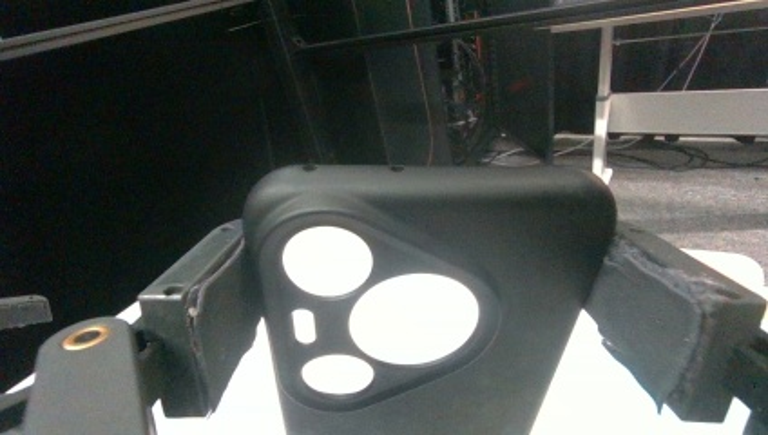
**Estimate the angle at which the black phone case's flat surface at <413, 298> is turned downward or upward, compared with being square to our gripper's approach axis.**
4 degrees down

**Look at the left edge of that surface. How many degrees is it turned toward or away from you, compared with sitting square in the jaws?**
3 degrees toward

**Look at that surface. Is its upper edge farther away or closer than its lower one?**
closer

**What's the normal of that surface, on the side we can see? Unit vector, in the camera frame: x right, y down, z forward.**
(0.06, 0.38, -0.92)

